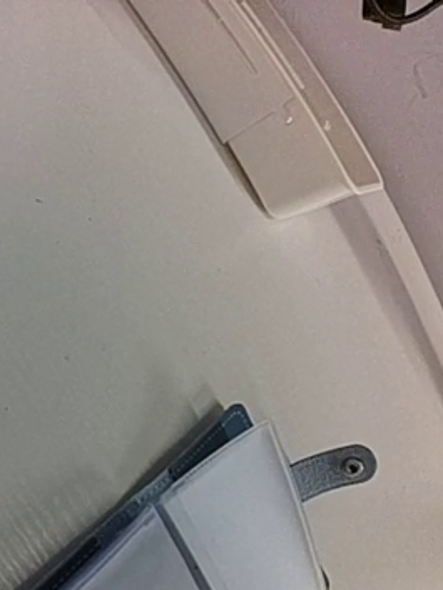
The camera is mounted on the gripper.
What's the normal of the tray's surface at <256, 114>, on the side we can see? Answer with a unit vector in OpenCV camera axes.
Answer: x=-0.50, y=0.28, z=-0.82
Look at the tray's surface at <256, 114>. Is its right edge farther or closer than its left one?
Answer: Closer.
